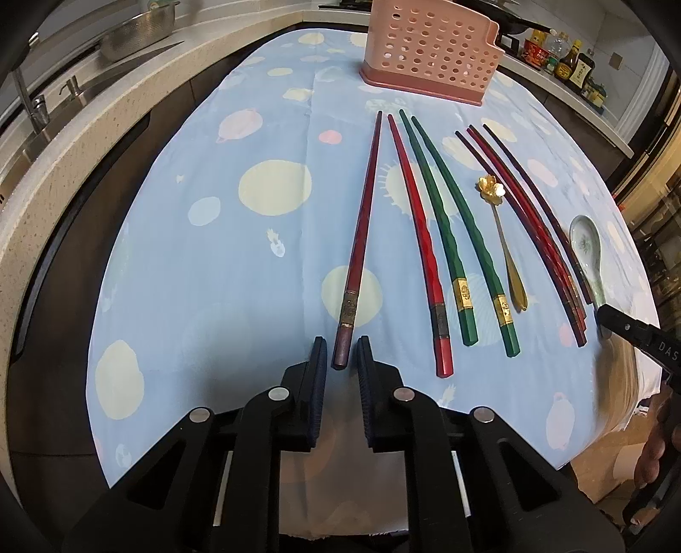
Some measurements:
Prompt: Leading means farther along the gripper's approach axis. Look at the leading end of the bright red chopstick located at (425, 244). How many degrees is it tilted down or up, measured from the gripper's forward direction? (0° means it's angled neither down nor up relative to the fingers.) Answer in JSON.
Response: {"direction": "up", "degrees": 48}

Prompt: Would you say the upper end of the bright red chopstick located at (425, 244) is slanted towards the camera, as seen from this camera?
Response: No.

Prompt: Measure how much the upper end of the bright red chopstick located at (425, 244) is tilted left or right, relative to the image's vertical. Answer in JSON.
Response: {"direction": "left", "degrees": 12}

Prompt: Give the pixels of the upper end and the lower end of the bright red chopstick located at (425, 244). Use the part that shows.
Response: (389, 114) and (445, 377)

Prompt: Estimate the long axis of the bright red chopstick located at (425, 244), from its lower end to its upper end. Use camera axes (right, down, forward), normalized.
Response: x=-0.02, y=-0.90, z=0.44

